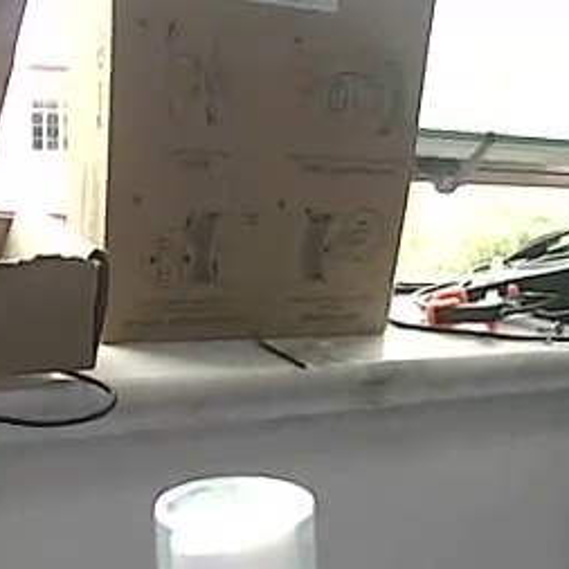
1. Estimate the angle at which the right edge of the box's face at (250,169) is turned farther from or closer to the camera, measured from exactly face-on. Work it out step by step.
Normal (right, down, forward): (0.49, 0.20, -0.85)
Result: 28° farther.
